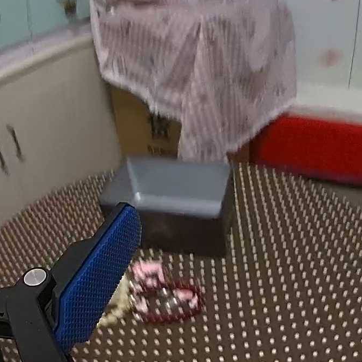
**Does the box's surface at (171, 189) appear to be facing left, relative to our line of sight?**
yes

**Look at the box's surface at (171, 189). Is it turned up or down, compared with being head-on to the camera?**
up

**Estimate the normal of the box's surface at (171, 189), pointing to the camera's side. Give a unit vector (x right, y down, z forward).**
[-0.12, -0.81, -0.57]

